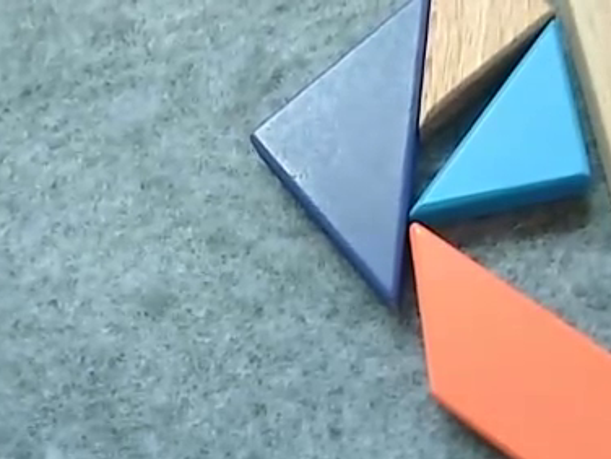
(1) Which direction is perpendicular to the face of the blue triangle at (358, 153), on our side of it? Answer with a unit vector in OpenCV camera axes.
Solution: [-0.24, -0.35, -0.91]
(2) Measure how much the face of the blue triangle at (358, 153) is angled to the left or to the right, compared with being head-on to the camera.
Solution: 11° to the left
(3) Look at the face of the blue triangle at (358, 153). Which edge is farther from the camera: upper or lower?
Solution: the upper edge
